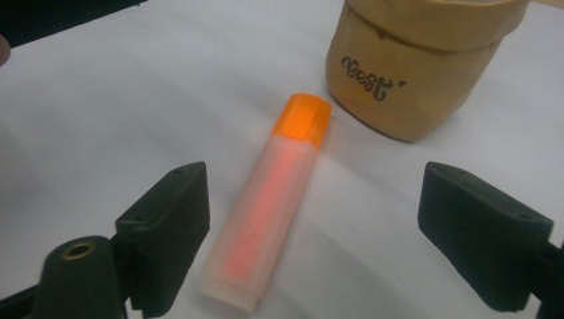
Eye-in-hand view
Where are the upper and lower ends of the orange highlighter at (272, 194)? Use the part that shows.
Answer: (316, 96) and (223, 302)
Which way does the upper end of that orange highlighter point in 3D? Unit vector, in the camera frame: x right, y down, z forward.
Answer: x=0.36, y=-0.76, z=0.54
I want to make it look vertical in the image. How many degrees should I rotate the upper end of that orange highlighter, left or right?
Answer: Turn it left by 24°.
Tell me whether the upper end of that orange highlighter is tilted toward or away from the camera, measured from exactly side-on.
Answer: Away.
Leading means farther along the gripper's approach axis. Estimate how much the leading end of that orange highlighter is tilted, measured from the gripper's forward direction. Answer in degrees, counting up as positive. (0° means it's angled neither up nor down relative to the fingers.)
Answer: 37
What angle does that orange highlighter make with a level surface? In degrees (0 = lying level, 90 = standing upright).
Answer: 2°.
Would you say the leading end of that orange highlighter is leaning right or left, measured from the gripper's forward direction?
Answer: Right.
